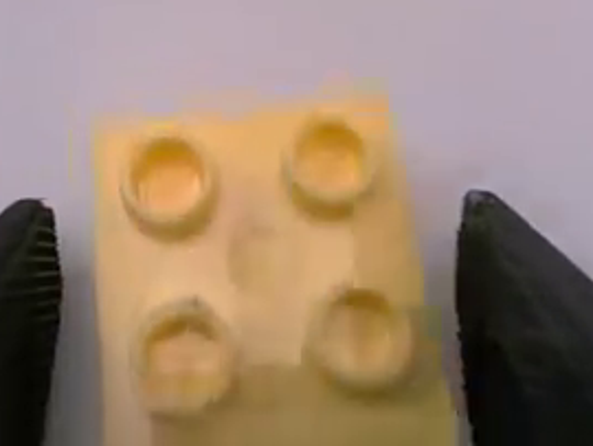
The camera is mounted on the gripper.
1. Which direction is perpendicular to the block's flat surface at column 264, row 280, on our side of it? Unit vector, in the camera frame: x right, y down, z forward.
[0.08, -0.15, -0.99]
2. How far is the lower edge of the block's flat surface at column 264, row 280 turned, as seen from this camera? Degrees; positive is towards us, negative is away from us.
5
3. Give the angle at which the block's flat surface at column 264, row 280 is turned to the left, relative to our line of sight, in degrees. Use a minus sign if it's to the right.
-3
